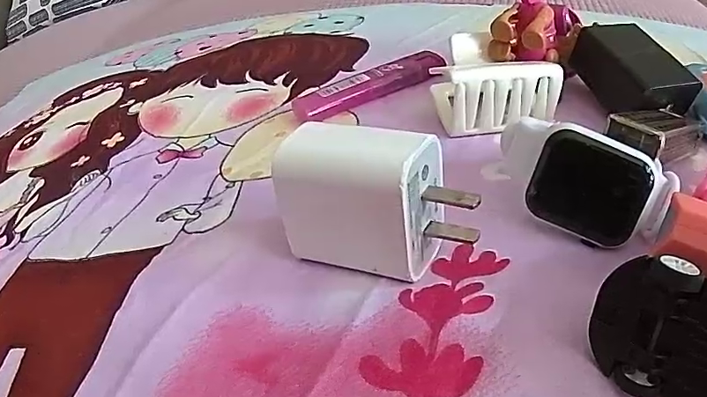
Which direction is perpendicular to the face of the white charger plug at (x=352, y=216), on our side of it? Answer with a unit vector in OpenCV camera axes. [-0.47, 0.50, -0.73]
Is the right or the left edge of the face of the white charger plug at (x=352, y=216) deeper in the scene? Left.
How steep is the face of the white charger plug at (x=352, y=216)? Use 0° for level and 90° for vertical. 88°.
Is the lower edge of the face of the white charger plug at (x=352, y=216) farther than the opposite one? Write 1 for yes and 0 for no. 1
